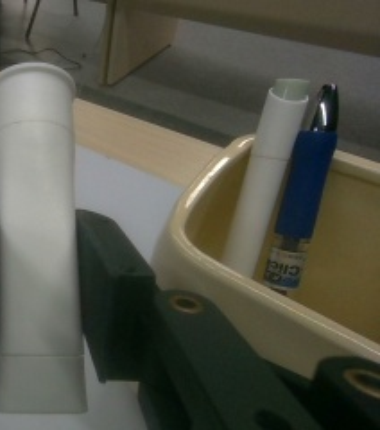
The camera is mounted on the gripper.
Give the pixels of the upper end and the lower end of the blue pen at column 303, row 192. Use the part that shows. column 332, row 85 and column 277, row 291
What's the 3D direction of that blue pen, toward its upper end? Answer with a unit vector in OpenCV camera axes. [0.17, -0.97, -0.19]
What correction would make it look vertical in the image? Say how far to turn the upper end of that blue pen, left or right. turn it left by 15 degrees
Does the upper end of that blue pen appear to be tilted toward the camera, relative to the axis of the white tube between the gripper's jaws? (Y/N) Y
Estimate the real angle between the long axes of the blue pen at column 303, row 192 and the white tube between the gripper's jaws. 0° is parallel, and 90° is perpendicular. 34 degrees
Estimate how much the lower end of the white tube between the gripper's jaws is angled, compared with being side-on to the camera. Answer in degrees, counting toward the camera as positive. 20
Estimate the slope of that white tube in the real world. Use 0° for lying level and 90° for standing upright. 25 degrees
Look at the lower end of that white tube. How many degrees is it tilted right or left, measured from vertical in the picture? right by 2 degrees
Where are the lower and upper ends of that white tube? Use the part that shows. column 40, row 413 and column 29, row 63
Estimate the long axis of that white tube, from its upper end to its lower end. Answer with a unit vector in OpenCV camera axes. [0.15, 0.94, -0.30]
